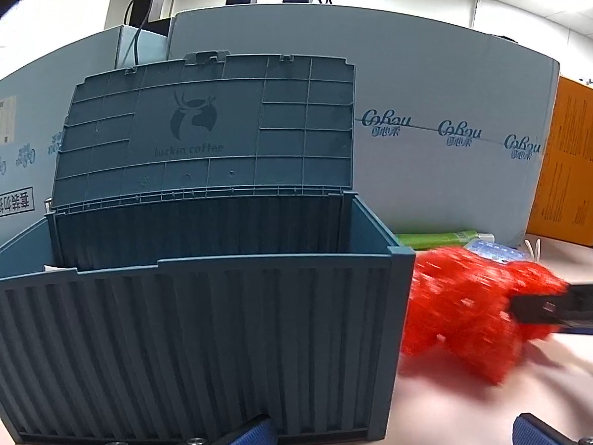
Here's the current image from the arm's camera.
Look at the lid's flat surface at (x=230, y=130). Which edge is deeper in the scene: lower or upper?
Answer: The upper edge
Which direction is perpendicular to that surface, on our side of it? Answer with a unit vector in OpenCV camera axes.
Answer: [0.04, -0.17, -0.98]
